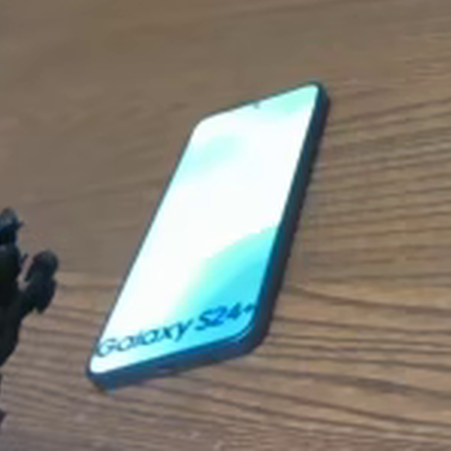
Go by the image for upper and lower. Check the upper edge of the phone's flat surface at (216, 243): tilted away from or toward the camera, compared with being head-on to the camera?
away
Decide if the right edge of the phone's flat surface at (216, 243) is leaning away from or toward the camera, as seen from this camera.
toward
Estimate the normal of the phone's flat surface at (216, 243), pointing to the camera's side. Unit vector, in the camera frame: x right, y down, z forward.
x=-0.50, y=-0.69, z=-0.52
